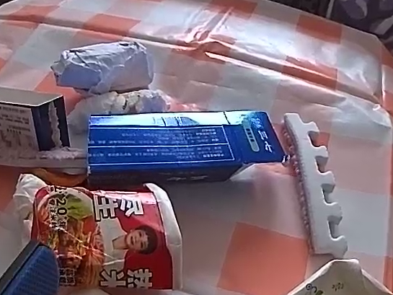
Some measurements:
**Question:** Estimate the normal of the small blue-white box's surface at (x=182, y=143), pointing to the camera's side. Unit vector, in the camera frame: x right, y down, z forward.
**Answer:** x=0.22, y=-0.65, z=-0.73

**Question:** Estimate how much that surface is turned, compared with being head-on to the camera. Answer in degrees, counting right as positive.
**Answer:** 15

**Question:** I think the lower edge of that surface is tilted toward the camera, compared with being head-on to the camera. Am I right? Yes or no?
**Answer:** yes

